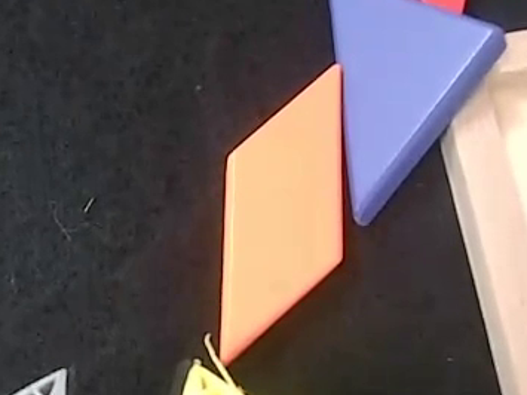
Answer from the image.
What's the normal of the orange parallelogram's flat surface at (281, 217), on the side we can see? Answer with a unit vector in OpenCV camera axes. [-0.26, -0.38, -0.89]
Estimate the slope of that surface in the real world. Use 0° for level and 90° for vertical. 18°
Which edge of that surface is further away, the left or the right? The left edge
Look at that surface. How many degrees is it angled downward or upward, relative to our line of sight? Upward by 21°
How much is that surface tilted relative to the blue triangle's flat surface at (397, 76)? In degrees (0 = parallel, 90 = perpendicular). 16°
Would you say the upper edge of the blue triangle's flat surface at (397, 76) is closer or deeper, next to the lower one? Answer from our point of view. Deeper
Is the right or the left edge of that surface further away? The left edge
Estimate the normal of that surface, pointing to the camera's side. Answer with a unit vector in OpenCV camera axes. [-0.52, -0.32, -0.79]
